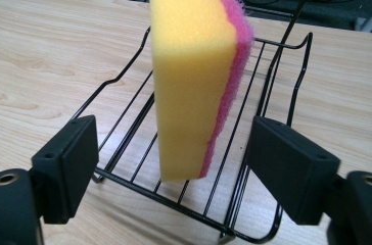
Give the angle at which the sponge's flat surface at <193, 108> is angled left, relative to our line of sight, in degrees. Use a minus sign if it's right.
-6

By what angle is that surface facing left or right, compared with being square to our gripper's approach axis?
3° left

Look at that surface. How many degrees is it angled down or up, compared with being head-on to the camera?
52° down

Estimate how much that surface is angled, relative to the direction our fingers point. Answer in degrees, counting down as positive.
37

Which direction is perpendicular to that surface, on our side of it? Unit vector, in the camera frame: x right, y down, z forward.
(0.04, 0.82, -0.57)

